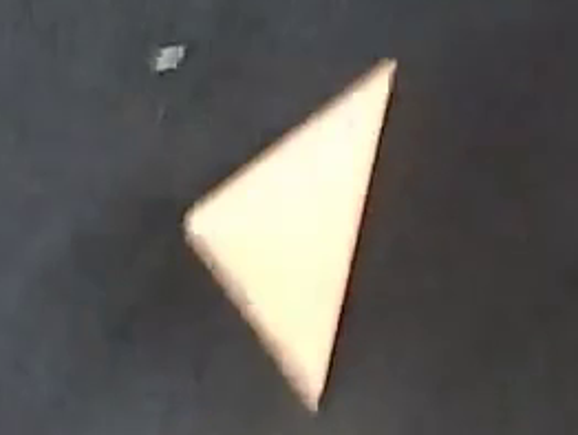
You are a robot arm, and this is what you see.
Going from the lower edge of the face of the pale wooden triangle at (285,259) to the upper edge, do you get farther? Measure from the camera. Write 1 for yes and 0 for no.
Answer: 0
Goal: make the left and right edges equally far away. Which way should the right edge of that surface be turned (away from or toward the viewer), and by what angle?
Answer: turn it toward the viewer by 8 deg
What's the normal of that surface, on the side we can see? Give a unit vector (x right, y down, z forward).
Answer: [0.14, 0.22, -0.97]
